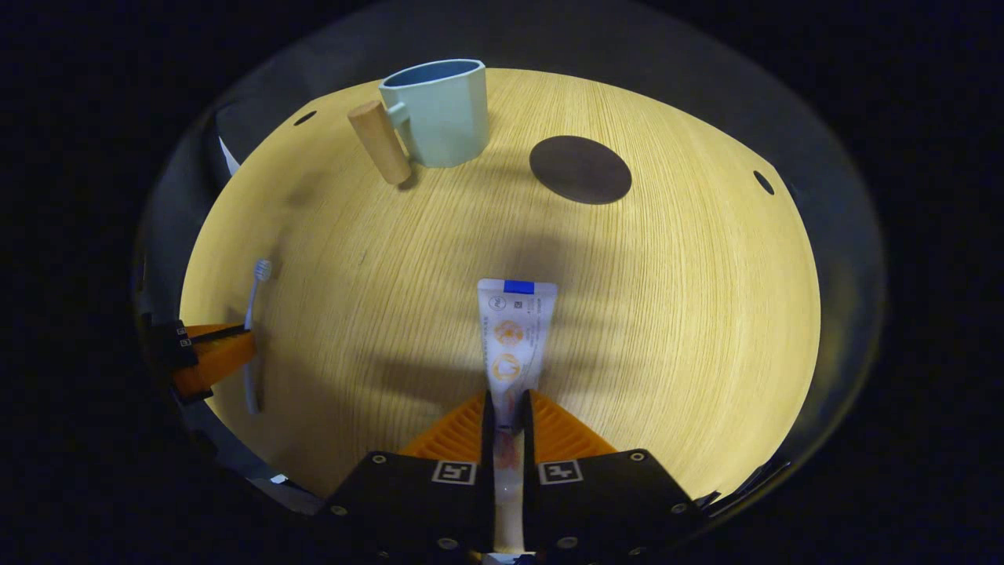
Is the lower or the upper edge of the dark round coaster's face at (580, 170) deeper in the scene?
Upper
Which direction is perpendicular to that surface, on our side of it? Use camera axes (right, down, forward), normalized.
(-0.03, -0.26, -0.97)
